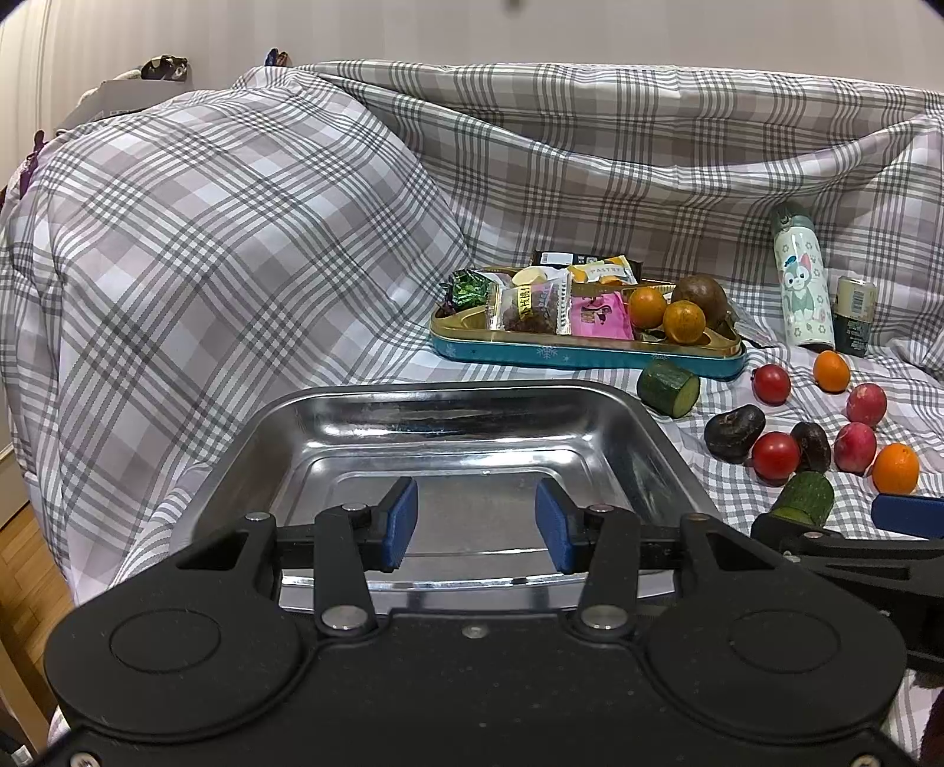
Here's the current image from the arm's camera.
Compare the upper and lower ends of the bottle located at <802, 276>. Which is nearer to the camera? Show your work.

Ends: upper <787, 202>; lower <811, 351>
Axis, lower to upper (right, down, forward): x=0.12, y=-0.98, z=0.18
Result: the lower end

